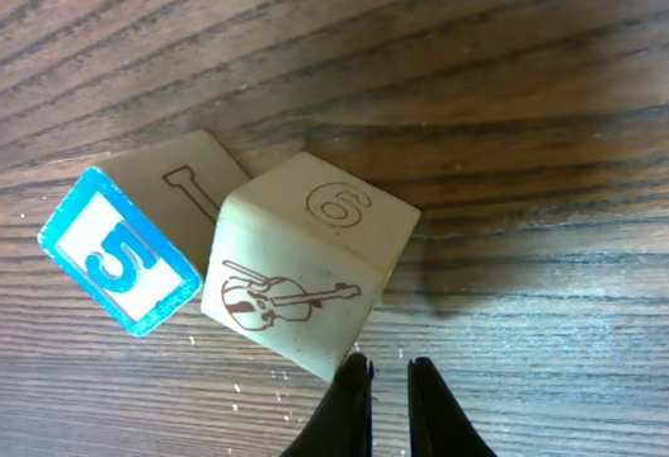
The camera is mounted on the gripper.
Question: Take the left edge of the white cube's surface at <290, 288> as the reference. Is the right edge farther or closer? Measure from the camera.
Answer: closer

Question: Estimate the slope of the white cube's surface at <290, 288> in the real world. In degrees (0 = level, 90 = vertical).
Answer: 2 degrees

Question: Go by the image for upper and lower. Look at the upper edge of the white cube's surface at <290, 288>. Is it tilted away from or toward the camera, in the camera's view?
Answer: toward

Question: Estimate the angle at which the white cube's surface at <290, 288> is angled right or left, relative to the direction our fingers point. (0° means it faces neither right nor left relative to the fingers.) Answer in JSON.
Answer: {"direction": "left", "degrees": 13}

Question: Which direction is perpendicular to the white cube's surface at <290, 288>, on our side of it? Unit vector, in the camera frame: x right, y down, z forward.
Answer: (-0.36, 0.41, -0.84)

